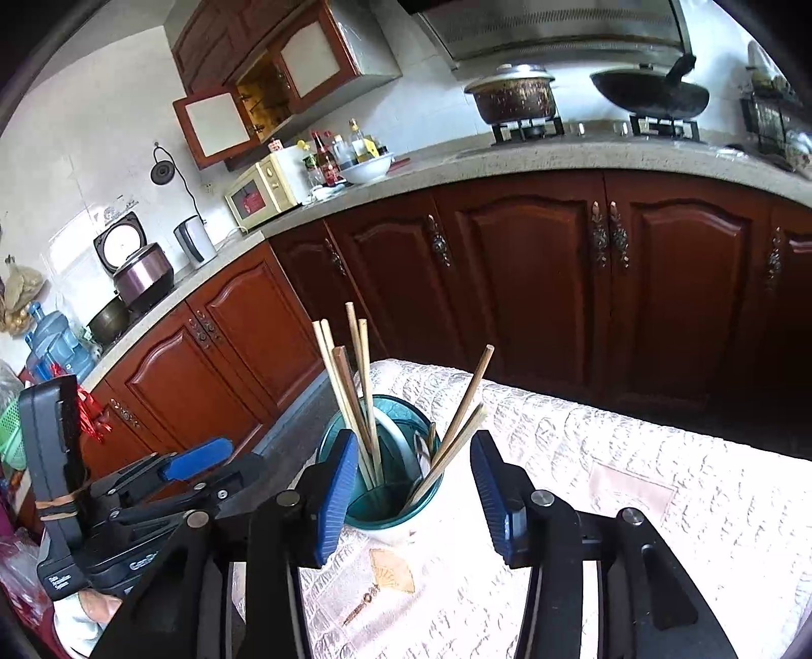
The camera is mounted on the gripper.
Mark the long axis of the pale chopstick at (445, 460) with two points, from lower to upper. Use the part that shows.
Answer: (402, 512) and (485, 405)
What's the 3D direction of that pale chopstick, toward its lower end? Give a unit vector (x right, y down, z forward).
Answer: x=-0.47, y=0.85, z=0.25
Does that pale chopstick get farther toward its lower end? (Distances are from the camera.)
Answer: yes
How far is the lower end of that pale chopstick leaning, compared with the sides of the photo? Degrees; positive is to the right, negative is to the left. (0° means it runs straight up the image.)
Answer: -38
